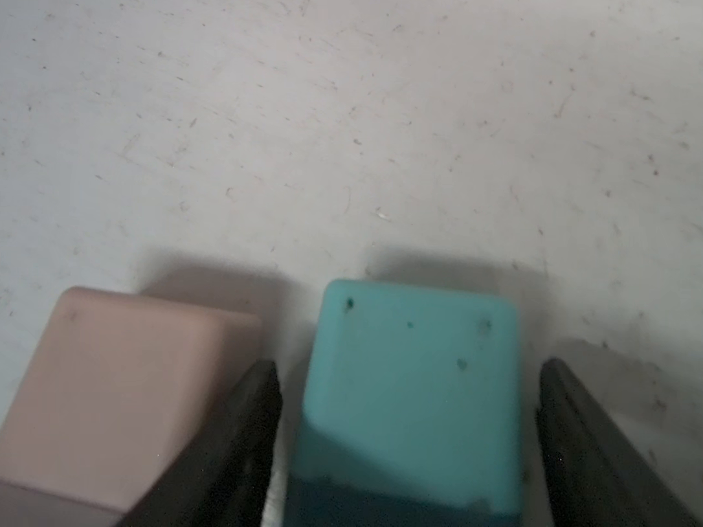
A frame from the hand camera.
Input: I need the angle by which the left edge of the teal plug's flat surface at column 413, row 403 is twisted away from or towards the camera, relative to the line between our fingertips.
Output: 6 degrees away
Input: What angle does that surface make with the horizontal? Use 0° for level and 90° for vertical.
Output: 8 degrees
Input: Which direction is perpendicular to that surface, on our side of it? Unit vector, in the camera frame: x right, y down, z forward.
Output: [-0.22, -0.25, -0.94]
